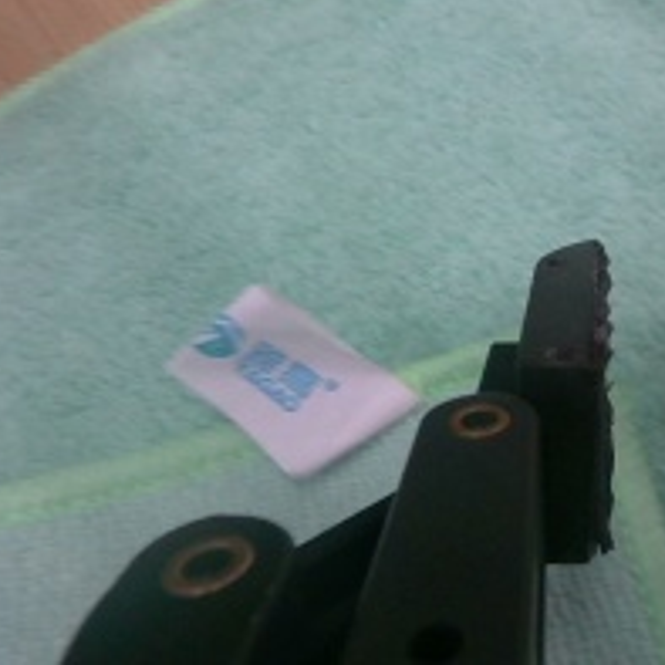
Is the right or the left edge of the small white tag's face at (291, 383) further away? Left
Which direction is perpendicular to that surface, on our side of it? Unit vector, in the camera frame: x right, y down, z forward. (-0.39, -0.33, -0.86)
